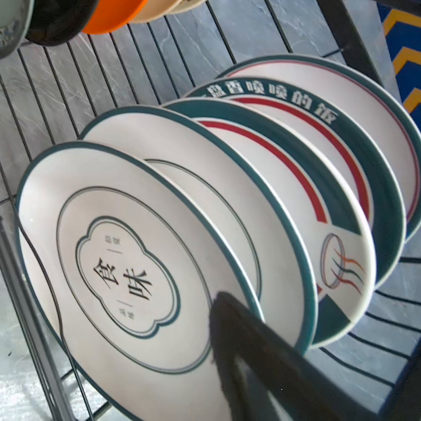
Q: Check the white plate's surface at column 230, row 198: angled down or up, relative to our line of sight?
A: Down
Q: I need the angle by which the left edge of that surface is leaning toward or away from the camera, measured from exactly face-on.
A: 14 deg away from the camera
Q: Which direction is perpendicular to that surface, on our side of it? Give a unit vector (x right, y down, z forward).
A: x=-0.28, y=0.40, z=-0.87
